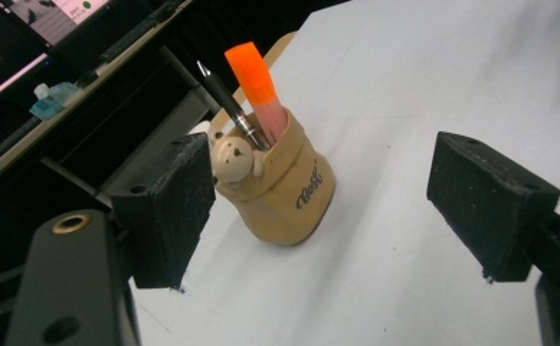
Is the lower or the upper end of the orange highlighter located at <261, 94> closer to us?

upper

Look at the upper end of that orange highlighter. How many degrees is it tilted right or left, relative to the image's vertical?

left by 25°

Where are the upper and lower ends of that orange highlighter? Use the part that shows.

<238, 45> and <282, 140>

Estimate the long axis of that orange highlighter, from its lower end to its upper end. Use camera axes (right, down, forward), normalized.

x=-0.40, y=-0.81, z=-0.44

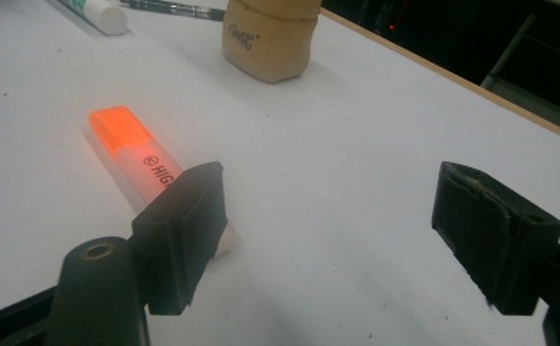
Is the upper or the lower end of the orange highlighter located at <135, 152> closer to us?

lower

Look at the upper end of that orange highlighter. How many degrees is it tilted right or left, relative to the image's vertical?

left by 37°

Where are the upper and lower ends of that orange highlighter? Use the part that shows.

<101, 108> and <165, 192>

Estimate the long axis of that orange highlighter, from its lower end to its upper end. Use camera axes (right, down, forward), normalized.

x=-0.64, y=-0.59, z=0.50

